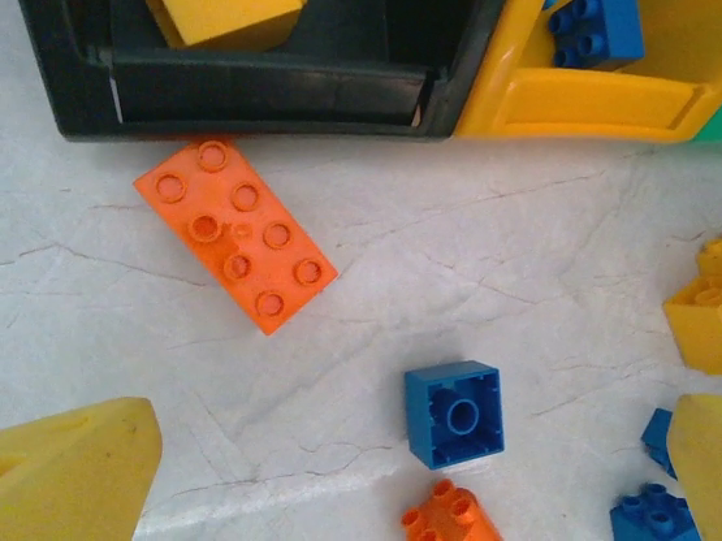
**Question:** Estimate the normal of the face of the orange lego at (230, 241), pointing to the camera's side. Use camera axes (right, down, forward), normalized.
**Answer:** (0.30, 0.03, -0.95)

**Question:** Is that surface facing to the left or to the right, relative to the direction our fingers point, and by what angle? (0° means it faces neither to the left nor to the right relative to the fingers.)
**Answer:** 26° to the right

